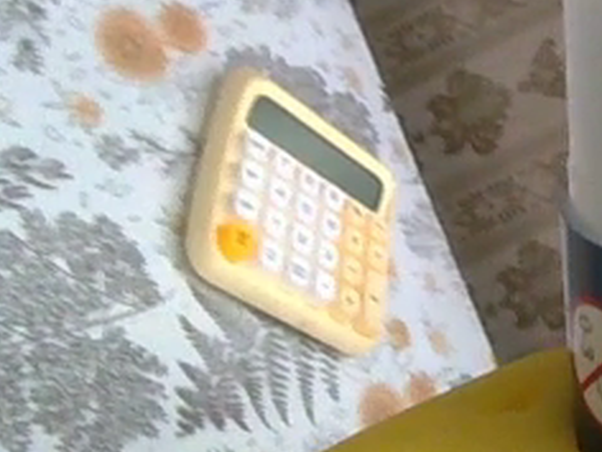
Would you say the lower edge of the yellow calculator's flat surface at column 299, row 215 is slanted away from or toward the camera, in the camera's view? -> Toward.
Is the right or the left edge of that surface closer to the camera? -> Left.
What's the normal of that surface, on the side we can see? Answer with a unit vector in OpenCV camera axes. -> [0.72, -0.36, -0.59]
